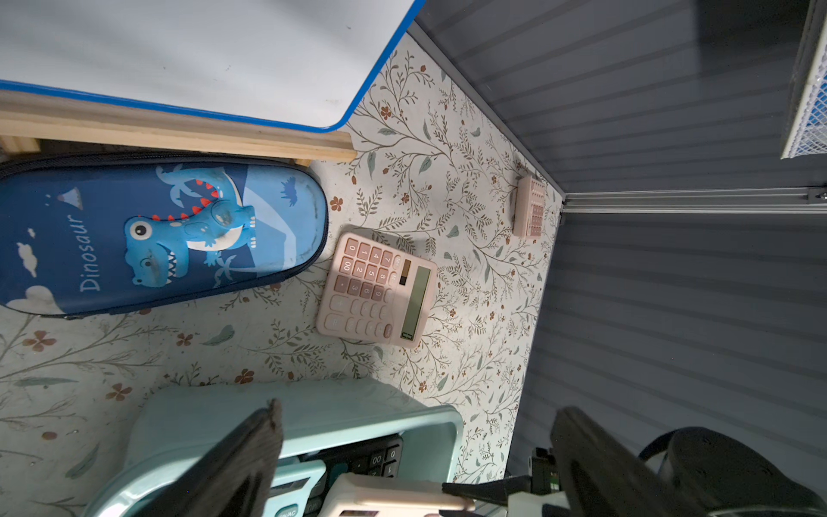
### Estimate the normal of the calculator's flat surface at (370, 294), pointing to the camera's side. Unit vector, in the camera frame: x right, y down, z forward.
[0.55, 0.09, -0.83]

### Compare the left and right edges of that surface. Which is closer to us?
left

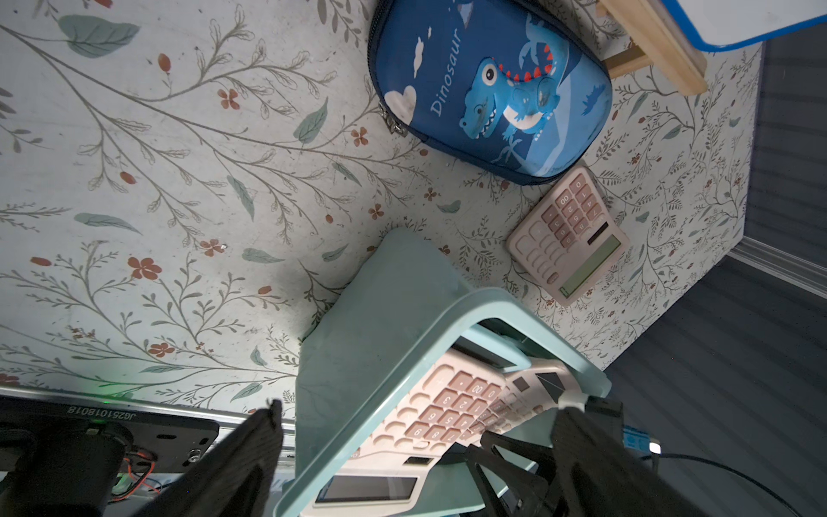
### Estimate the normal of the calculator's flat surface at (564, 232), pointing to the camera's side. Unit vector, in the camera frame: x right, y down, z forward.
[0.28, 0.44, -0.85]

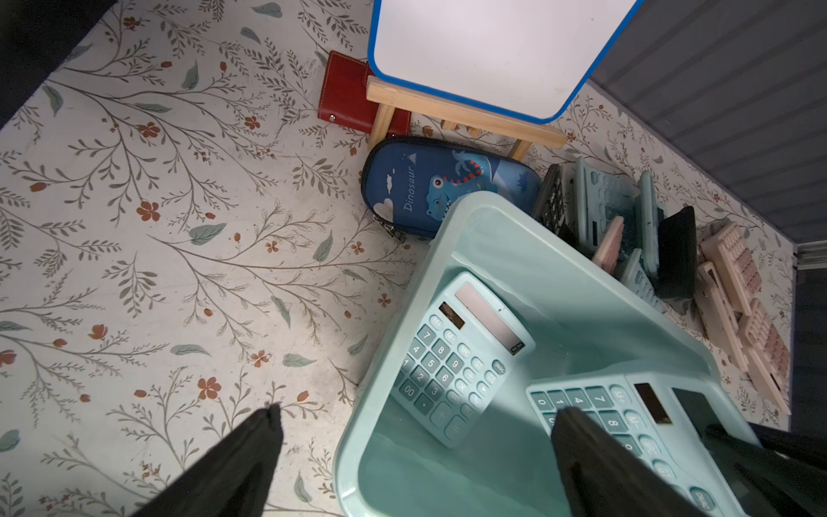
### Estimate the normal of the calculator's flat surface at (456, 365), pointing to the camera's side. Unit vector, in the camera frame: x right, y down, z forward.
[0.19, -0.06, -0.98]

